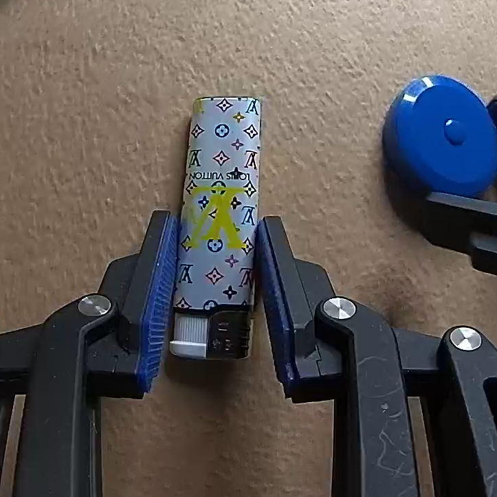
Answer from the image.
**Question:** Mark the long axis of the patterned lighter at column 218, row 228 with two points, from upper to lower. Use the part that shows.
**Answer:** column 222, row 95 and column 213, row 359

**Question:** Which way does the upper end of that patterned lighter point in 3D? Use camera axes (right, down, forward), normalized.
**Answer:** [0.01, -0.98, 0.18]

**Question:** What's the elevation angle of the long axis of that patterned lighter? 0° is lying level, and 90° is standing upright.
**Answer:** 3°

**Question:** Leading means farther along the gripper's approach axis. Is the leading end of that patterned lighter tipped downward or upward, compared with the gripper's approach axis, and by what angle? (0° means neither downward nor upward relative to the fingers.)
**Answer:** 47° up

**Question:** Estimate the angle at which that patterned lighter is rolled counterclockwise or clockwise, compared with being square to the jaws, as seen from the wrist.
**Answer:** 3° CW

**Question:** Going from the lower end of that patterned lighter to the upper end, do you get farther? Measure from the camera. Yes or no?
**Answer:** yes

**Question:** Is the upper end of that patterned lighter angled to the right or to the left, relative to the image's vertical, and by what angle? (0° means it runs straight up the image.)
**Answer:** 2° right

